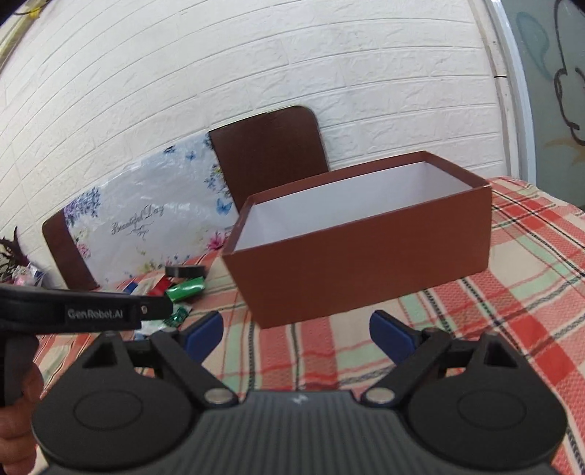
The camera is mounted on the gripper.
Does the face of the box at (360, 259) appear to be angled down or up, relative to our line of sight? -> Down.
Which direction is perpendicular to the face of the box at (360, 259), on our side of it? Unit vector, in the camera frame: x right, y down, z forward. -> [-0.01, 0.49, -0.87]
